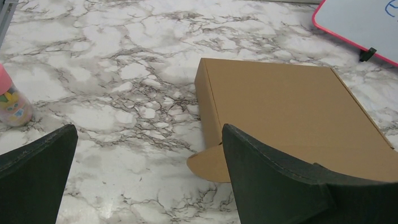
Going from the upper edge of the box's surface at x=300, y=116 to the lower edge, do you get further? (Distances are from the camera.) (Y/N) N
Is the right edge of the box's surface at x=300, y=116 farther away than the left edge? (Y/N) Y
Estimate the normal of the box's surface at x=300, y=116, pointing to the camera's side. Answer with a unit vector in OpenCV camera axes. x=0.22, y=-0.59, z=-0.78
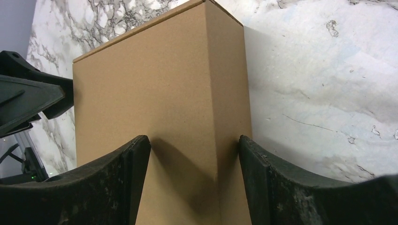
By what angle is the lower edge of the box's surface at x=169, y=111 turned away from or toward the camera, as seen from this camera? 0 deg
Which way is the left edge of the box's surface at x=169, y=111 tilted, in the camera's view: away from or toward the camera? away from the camera
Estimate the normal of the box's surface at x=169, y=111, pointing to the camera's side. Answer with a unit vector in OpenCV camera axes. x=-0.57, y=0.01, z=-0.82
